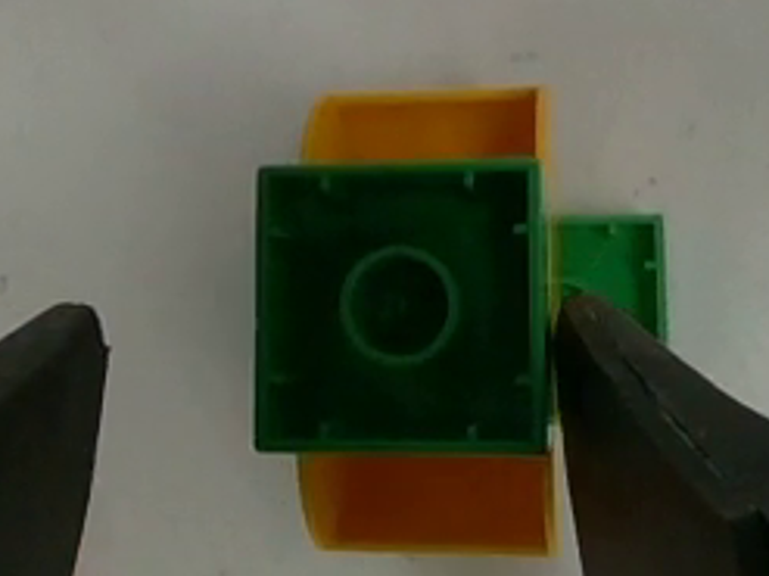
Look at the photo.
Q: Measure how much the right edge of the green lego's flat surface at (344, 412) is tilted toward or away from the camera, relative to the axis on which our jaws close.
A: 11° toward the camera
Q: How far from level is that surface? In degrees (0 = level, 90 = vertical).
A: 1°
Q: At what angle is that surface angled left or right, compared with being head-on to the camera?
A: 13° left
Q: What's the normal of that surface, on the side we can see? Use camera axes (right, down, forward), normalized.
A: [-0.19, -0.04, -0.98]
